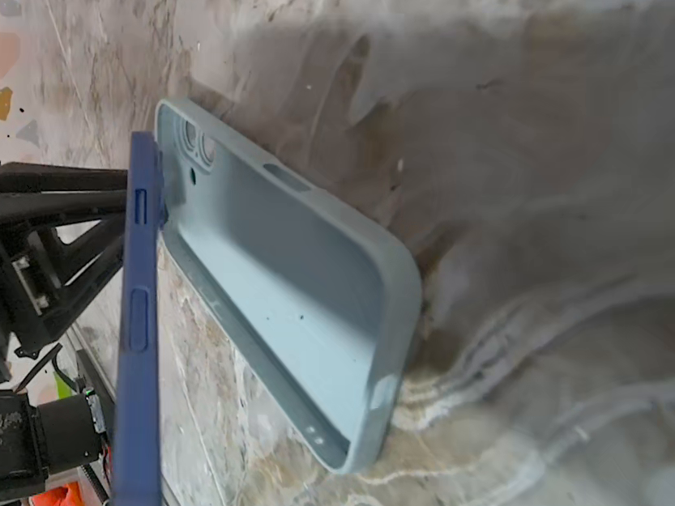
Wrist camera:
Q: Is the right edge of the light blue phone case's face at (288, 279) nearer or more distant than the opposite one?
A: nearer
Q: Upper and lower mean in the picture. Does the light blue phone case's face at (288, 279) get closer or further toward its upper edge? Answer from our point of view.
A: closer
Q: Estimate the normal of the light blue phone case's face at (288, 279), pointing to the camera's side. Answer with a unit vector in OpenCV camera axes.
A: [-0.79, 0.24, -0.56]
